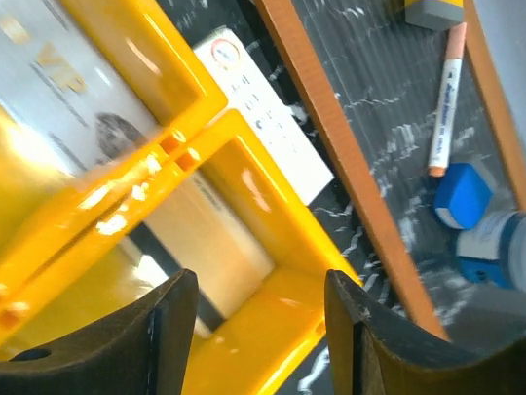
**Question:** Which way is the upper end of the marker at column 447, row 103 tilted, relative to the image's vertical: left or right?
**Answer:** right

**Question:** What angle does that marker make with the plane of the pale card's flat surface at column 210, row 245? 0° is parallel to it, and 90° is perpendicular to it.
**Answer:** 3 deg

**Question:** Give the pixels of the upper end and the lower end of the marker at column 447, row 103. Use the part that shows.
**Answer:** column 458, row 22 and column 436, row 177

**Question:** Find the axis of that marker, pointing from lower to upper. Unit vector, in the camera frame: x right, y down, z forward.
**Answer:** (0.14, -0.99, 0.05)

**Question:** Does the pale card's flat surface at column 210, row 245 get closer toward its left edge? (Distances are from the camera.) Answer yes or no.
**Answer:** yes

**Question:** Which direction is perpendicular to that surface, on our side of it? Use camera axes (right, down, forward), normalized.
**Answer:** (0.42, 0.07, -0.90)

